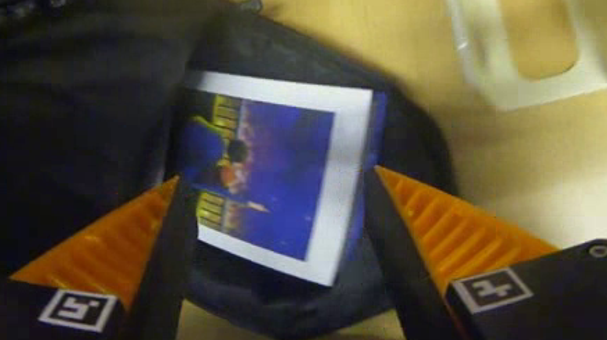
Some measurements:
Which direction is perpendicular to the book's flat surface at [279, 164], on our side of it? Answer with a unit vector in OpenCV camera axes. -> x=-0.46, y=0.12, z=-0.88
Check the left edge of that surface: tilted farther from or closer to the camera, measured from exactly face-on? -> farther
